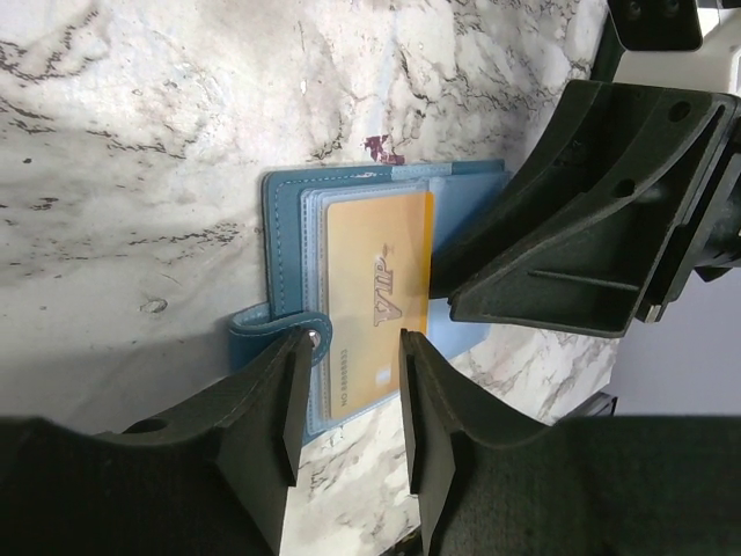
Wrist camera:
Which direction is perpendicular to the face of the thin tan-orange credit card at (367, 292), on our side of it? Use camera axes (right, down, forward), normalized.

[0.72, 0.22, -0.66]

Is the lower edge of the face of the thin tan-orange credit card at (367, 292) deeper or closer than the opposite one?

deeper

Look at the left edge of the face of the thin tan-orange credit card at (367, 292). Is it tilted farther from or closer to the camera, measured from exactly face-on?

closer

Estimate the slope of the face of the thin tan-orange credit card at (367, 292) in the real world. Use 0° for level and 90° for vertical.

3 degrees

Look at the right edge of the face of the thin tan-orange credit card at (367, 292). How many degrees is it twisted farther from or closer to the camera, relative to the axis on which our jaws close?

farther by 46 degrees

